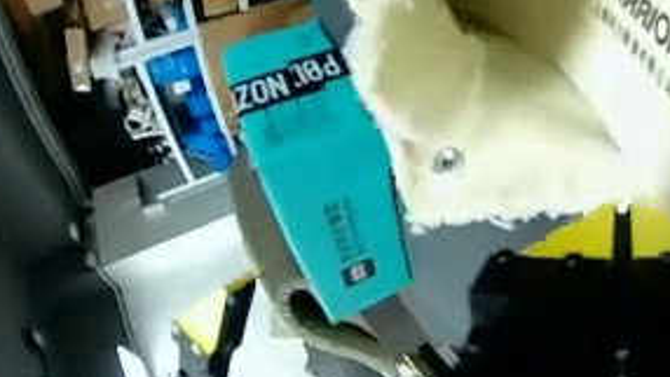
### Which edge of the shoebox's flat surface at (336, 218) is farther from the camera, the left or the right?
Right.

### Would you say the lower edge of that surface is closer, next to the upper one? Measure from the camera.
No.

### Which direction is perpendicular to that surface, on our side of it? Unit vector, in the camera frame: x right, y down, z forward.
[0.38, 0.67, -0.64]

